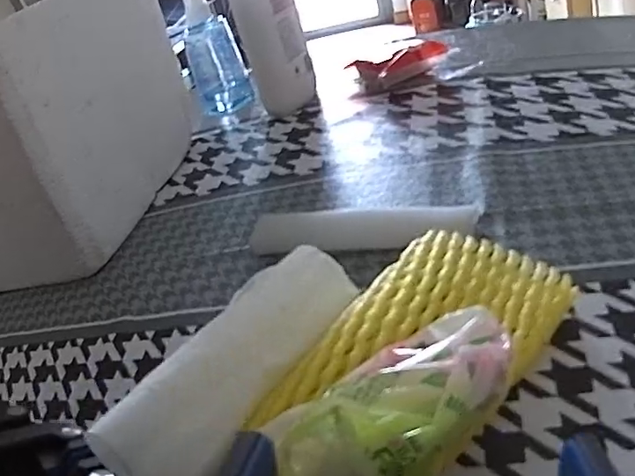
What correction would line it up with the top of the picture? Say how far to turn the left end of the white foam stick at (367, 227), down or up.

turn it up by 5 degrees

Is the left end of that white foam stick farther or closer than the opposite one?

farther

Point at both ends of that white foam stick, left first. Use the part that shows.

(249, 239) and (485, 217)

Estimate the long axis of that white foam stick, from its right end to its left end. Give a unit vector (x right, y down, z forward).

(-0.91, 0.08, 0.40)

